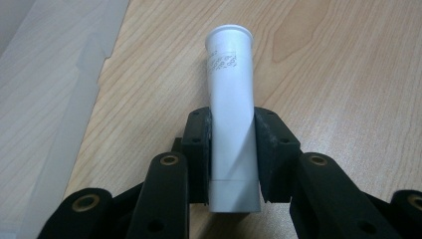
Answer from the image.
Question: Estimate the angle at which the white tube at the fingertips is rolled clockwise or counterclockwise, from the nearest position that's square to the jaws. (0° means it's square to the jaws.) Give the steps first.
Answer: Ends: upper (227, 25); lower (236, 213)
Axis, lower to upper (right, down, forward): [-0.02, -0.96, 0.28]
Fingers: [0.00, -0.30, 0.95]
Result: 1° counterclockwise

